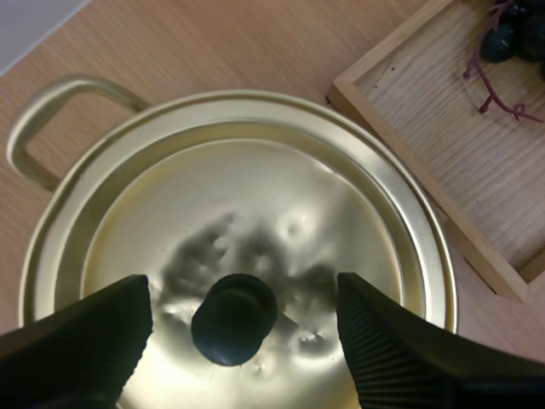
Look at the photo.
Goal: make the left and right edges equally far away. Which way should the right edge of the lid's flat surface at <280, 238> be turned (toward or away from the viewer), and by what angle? 0°
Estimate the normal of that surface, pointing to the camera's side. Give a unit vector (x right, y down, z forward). [-0.03, -0.03, -1.00]
